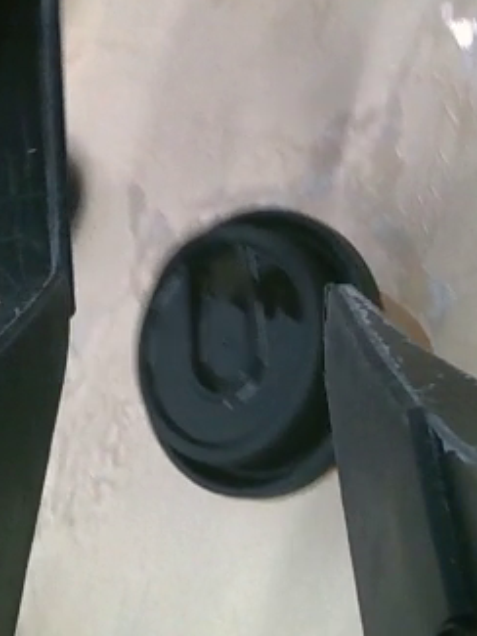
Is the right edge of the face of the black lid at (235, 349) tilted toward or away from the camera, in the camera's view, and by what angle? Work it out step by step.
Normal (right, down, forward): (-0.58, -0.15, -0.80)
Result: 36° toward

